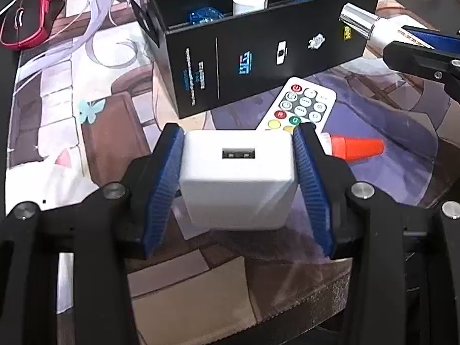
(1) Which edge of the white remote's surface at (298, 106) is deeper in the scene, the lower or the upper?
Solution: Upper
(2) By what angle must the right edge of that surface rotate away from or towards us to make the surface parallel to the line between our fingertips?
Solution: 0 deg
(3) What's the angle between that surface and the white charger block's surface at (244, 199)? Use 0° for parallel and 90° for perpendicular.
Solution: 88 deg
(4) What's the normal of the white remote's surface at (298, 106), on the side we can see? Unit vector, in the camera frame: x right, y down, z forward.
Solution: [-0.01, -0.49, -0.87]
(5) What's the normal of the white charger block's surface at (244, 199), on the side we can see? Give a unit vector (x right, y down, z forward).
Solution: [-0.01, 0.85, -0.53]
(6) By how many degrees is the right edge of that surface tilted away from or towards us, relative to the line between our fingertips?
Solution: 0 deg
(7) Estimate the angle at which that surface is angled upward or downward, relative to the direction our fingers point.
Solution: Down by 20 deg
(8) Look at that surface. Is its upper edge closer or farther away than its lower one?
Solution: Closer
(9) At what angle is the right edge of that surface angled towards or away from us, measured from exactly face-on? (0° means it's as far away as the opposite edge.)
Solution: Away by 3 deg
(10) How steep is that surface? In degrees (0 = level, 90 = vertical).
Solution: 88 deg
